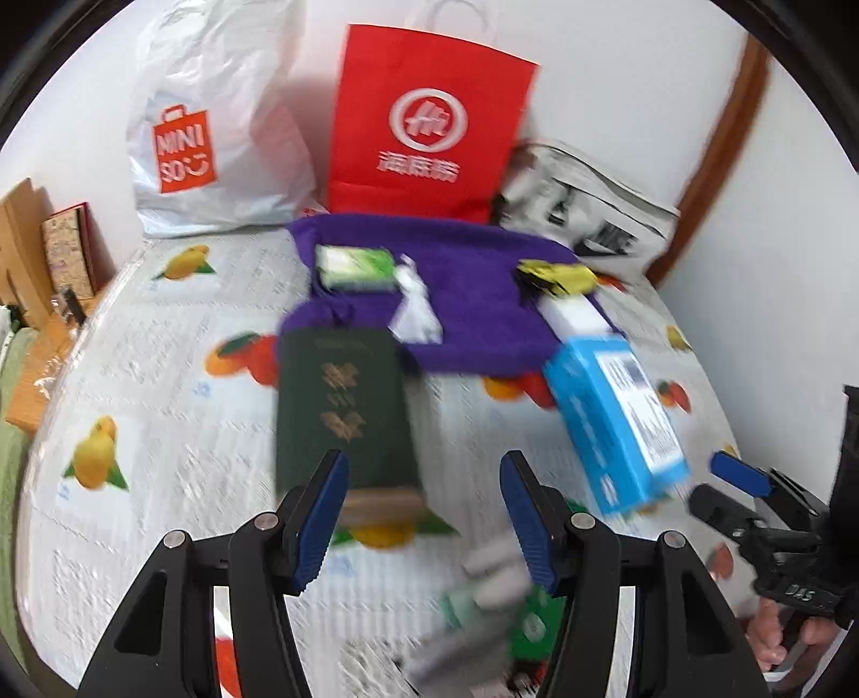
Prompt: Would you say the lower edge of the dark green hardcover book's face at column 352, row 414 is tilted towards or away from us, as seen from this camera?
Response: towards us

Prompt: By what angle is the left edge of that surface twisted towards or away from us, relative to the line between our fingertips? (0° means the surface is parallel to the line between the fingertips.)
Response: 12 degrees towards us

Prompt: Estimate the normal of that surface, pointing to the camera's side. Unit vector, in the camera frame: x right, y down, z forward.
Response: (0.24, -0.63, -0.74)

